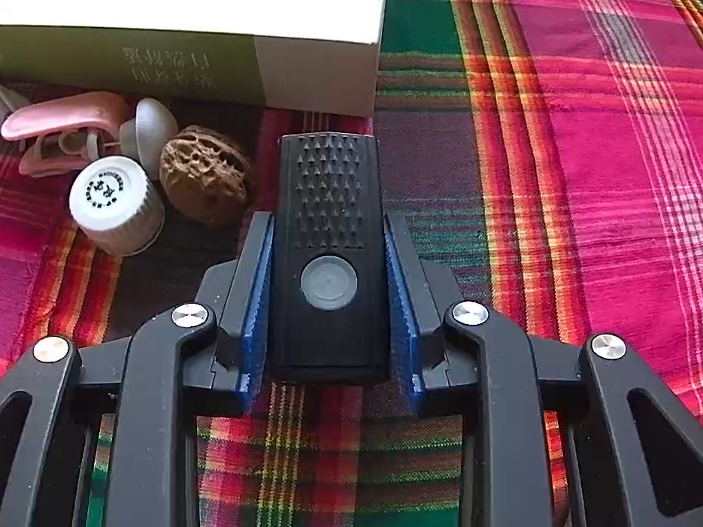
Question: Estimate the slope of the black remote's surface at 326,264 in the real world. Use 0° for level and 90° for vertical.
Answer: 1 degree

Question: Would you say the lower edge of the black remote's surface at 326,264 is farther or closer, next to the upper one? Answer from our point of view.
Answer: closer

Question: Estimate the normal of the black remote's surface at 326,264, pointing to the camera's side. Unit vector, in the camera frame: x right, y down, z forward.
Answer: (0.03, -0.32, -0.95)

